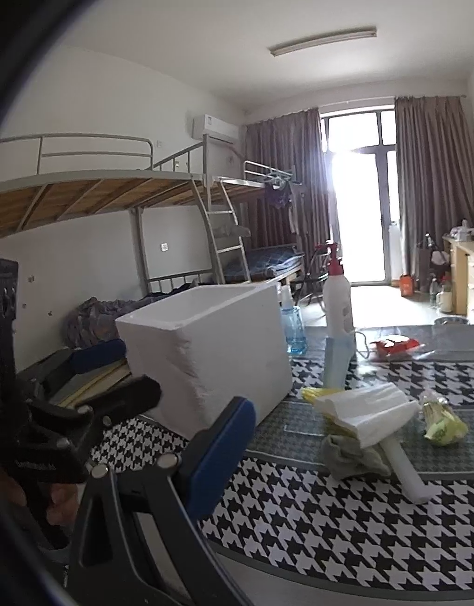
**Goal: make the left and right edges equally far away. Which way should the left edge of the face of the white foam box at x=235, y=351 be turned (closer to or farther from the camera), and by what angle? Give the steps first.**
Normal (right, down, forward): (0.71, 0.02, -0.70)
Result: Turn it 45° farther from the camera.

